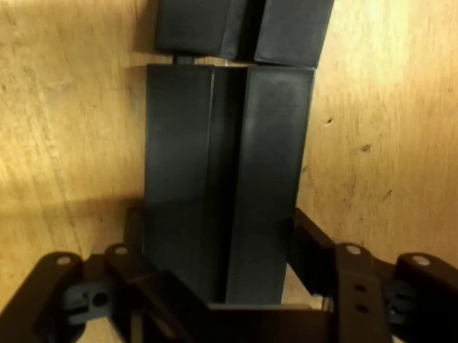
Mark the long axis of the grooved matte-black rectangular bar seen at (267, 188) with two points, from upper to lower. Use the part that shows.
(282, 66) and (253, 308)
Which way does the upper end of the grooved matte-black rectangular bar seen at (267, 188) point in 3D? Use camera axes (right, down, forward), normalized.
[0.08, -0.96, -0.26]
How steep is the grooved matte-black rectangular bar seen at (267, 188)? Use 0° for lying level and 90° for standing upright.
0 degrees.
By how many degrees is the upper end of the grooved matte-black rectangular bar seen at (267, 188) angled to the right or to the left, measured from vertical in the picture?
7 degrees right.
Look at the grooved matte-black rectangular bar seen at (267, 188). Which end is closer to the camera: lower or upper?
Upper.
